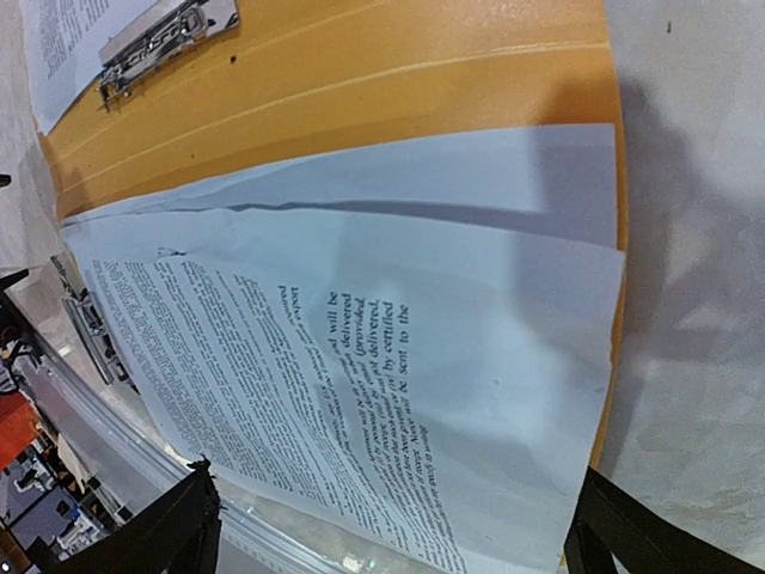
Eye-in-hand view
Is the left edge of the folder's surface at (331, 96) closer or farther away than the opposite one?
Farther away.
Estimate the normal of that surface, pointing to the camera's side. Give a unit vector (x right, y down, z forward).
(-0.41, 0.43, -0.81)
